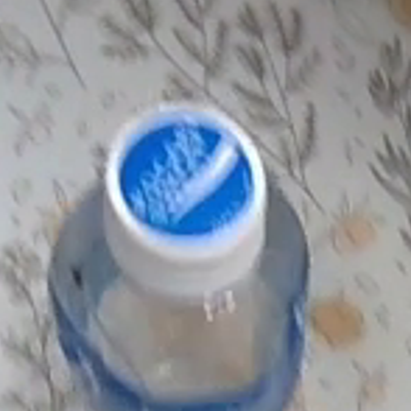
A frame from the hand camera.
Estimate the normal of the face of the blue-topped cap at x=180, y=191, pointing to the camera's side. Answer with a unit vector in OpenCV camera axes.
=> x=0.02, y=-0.40, z=-0.92
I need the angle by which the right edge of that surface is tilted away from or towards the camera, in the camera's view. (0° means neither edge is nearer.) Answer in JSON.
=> {"direction": "none", "degrees": 0}
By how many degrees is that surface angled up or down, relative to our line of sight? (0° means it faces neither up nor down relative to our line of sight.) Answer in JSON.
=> {"direction": "up", "degrees": 24}
